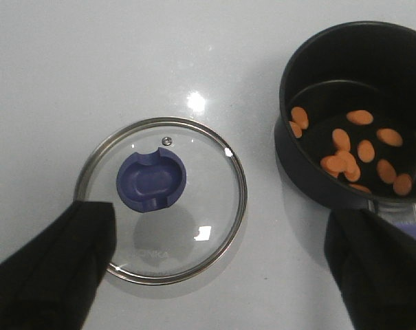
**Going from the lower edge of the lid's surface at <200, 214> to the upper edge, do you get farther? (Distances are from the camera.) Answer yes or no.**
Yes.

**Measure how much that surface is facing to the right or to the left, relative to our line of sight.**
Left by 3°.

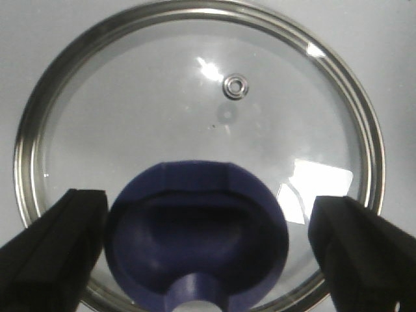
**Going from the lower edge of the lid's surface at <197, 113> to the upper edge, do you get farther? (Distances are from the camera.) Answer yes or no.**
No.

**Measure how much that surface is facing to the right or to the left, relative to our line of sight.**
Left by 2°.

